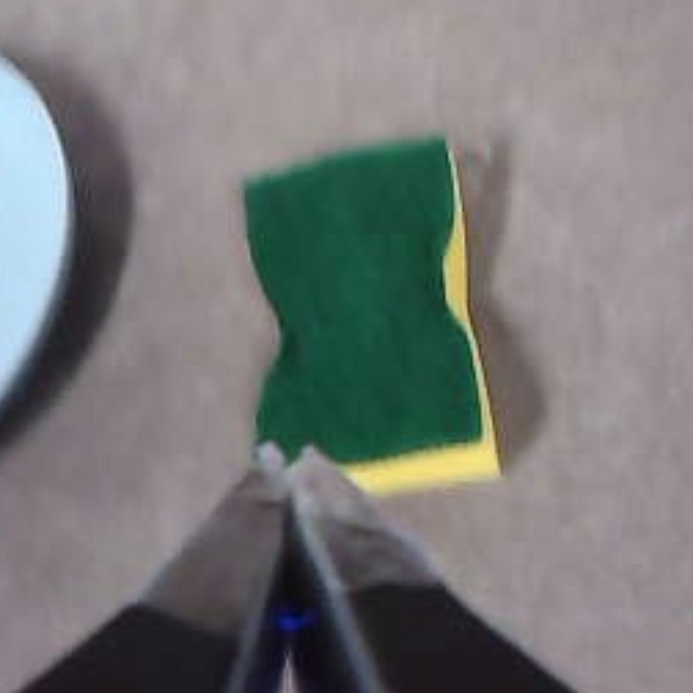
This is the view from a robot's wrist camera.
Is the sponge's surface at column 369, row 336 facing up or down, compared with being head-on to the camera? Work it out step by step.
Normal (right, down, forward): x=-0.29, y=-0.32, z=-0.90
Result: up
